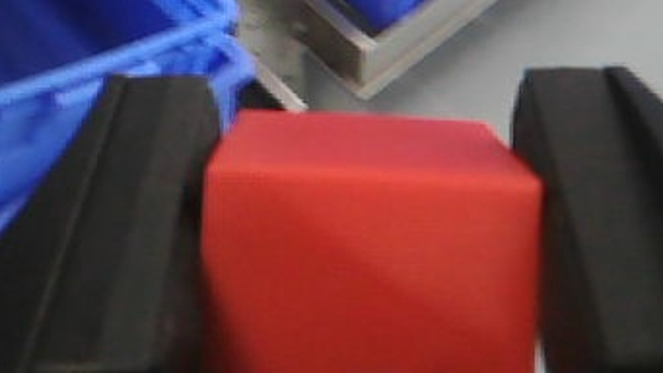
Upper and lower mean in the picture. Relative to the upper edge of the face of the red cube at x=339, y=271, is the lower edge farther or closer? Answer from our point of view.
Farther

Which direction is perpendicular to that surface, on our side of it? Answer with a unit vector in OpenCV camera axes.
(-0.03, 0.45, -0.89)

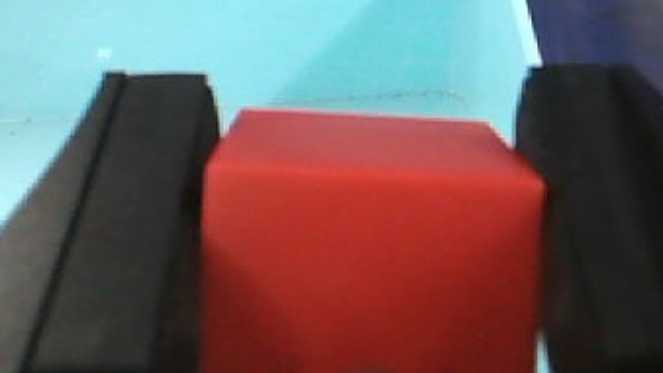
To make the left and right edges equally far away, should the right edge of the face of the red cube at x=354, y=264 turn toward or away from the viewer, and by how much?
Turn it 4 degrees toward the viewer

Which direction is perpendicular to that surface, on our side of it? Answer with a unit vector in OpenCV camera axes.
(0.04, 0.35, -0.93)

